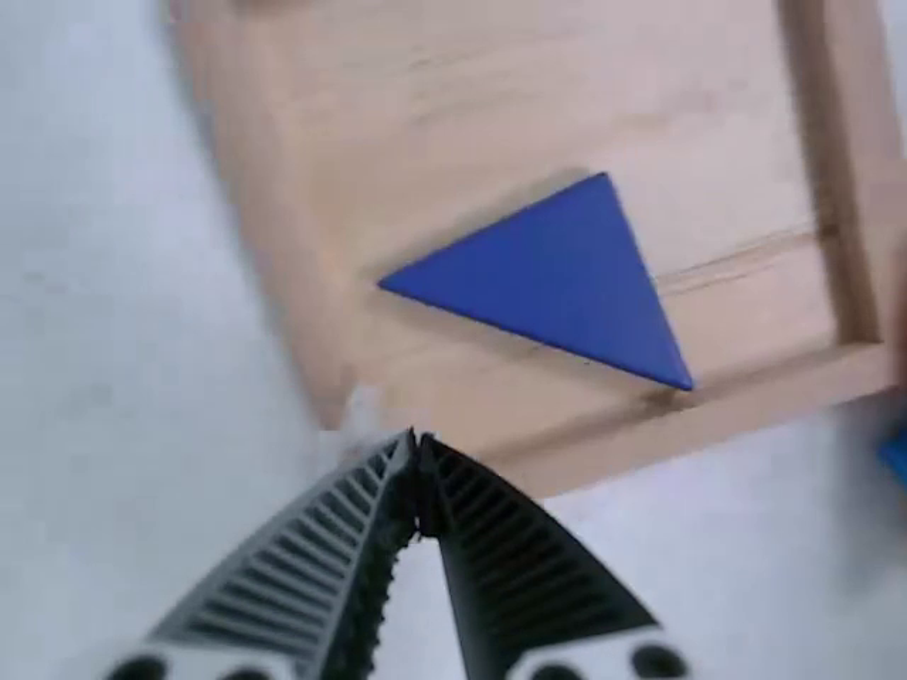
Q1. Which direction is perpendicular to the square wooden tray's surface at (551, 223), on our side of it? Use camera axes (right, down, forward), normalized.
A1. [-0.03, 0.20, -0.98]

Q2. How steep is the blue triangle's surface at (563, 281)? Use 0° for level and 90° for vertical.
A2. 1 degree.

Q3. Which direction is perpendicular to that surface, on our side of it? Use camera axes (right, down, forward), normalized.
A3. [-0.01, 0.17, -0.98]

